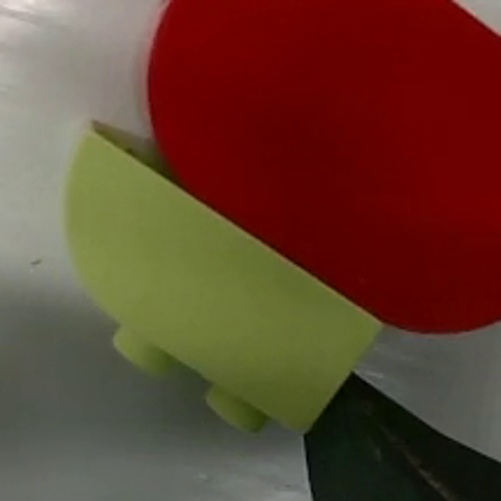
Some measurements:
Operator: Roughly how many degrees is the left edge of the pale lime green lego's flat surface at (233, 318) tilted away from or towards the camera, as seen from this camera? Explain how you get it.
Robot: Normal (right, down, forward): [-0.06, 0.17, -0.98]
Result: 5° away
